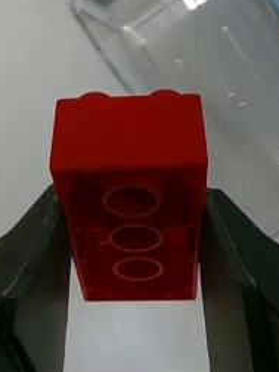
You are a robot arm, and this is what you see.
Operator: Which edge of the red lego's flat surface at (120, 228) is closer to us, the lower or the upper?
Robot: Upper.
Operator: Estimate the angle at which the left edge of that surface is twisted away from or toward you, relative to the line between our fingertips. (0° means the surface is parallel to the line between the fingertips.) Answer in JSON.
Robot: {"direction": "toward", "degrees": 1}
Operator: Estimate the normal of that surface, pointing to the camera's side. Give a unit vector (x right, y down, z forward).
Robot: (0.02, 0.80, -0.59)
